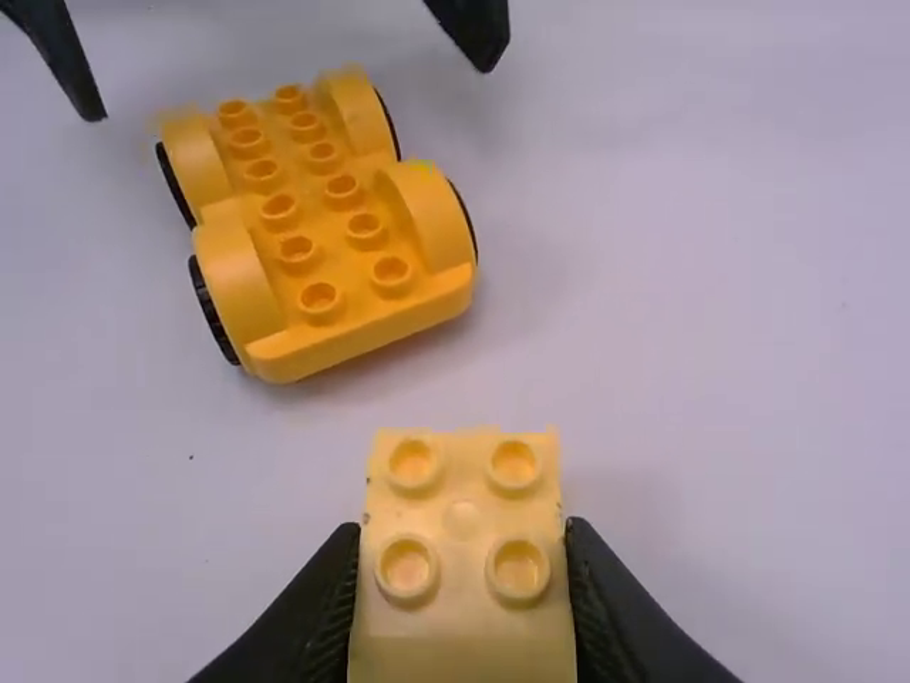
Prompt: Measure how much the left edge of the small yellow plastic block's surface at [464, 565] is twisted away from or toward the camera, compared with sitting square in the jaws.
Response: 1° toward.

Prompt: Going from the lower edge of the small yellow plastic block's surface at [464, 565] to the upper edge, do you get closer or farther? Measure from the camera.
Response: Farther.

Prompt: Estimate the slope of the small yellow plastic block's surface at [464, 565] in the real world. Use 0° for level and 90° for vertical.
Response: 2°.

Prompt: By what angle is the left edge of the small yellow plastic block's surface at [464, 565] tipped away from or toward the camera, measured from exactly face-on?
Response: 1° toward.

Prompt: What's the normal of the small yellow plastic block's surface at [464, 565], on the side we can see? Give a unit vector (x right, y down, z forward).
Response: x=0.00, y=-0.61, z=-0.80

